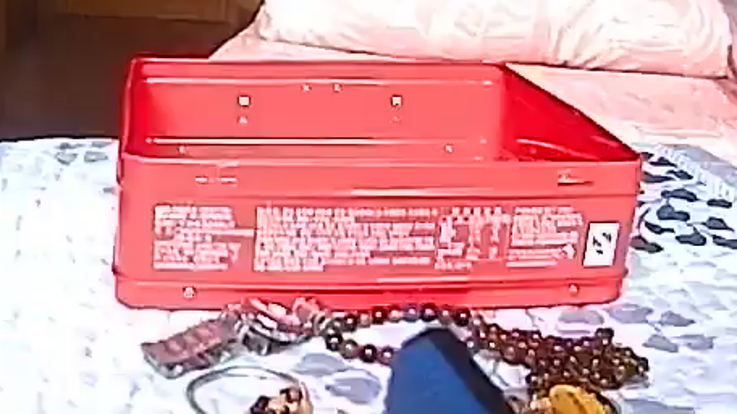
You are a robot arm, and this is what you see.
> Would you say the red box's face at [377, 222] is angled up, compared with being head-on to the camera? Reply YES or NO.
NO
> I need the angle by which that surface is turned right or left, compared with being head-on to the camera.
right by 13 deg
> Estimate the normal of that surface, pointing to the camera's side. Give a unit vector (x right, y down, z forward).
[0.20, 0.32, -0.93]
